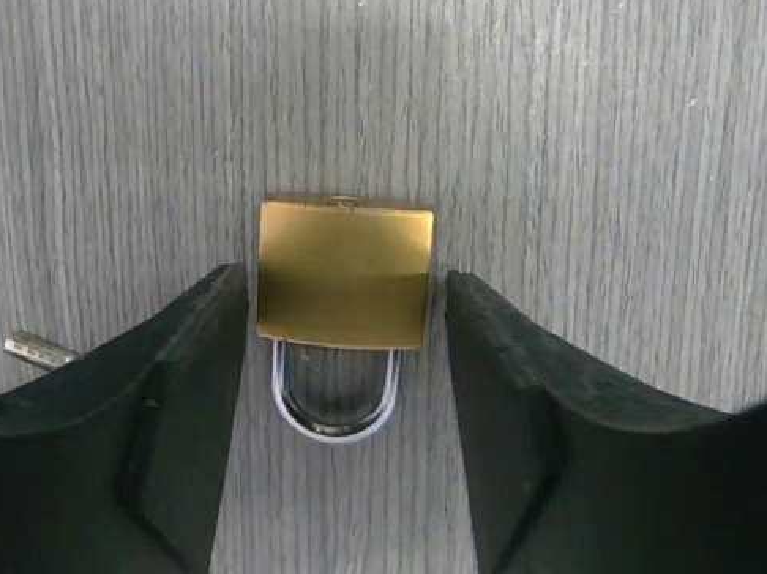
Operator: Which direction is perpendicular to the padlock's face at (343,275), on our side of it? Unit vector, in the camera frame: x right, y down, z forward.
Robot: (-0.01, 0.29, -0.96)
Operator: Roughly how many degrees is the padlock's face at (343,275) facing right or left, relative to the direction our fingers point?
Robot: Left by 4 degrees
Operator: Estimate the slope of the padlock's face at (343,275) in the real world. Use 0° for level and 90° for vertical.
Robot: 1 degree
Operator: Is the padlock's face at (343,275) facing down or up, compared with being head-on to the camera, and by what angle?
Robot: Down by 16 degrees
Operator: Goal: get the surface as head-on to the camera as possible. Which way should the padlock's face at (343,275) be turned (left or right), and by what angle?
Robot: Turn it right by 4 degrees
